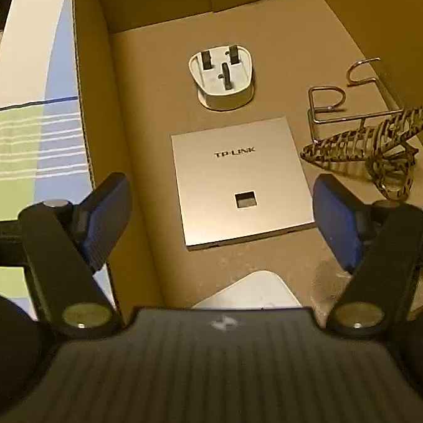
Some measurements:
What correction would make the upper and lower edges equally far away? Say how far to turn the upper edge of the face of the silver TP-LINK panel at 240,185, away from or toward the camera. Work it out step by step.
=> Normal (right, down, forward): [-0.07, -0.42, -0.90]
Result: turn it toward the camera by 28°
